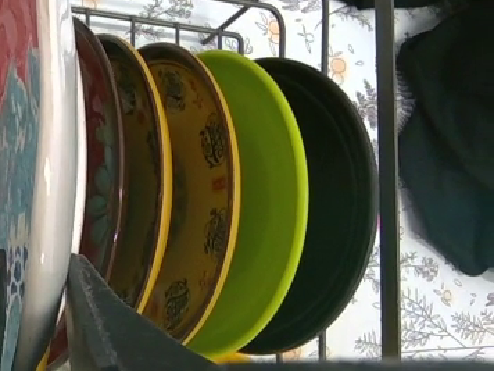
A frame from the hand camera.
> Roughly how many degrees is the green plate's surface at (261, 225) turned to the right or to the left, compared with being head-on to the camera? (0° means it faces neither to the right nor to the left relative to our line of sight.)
24 degrees left
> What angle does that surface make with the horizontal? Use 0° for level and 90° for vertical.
60 degrees
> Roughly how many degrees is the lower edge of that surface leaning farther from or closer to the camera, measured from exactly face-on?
7 degrees closer
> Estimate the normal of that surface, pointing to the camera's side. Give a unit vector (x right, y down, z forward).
x=-0.43, y=-0.17, z=-0.89
